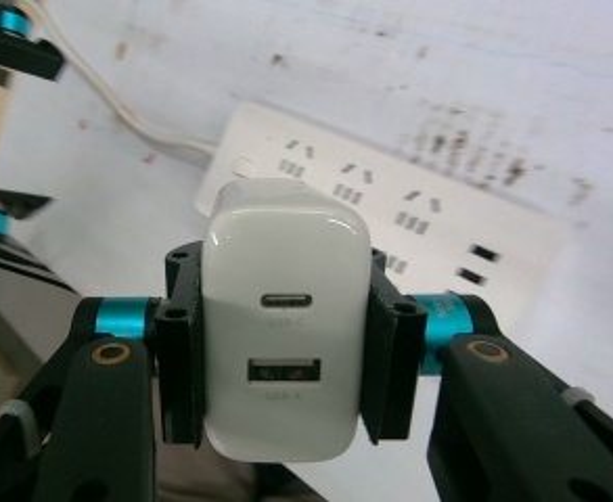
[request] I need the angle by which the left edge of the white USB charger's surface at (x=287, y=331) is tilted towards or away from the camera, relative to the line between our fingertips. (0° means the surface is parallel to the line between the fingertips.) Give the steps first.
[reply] Normal (right, down, forward): (0.15, 0.24, -0.96)
Line between the fingertips: (0.98, 0.01, 0.19)
Result: 2° away from the camera.
